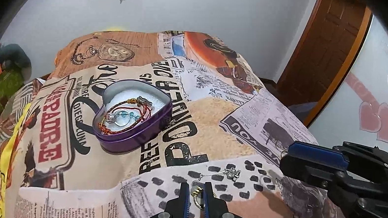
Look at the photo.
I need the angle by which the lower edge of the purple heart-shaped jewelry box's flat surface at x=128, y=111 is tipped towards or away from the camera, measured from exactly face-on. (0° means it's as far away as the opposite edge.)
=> towards by 47°
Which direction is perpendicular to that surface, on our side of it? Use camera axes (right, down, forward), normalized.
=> x=0.06, y=-0.71, z=-0.70
